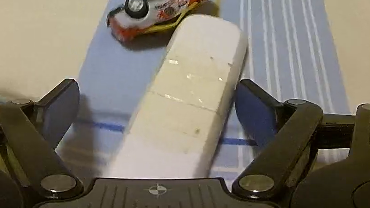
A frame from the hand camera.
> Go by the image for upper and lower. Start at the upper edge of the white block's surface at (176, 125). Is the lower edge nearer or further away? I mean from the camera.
nearer
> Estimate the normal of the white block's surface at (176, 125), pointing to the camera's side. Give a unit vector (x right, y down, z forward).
[0.06, -0.48, -0.87]
